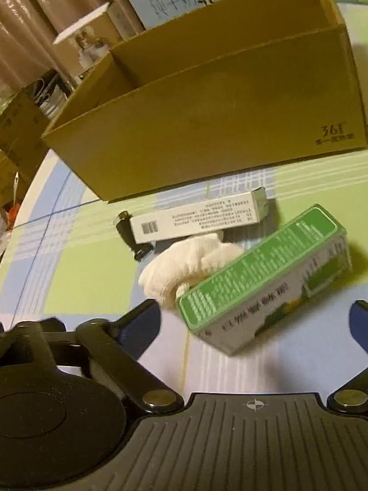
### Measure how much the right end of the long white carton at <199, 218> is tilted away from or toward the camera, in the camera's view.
toward by 29 deg

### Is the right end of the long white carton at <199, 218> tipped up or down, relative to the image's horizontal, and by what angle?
up by 12 deg

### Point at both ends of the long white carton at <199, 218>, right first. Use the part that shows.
<268, 204> and <131, 234>

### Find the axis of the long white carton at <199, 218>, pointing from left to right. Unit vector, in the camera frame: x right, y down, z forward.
x=0.84, y=-0.16, z=-0.51

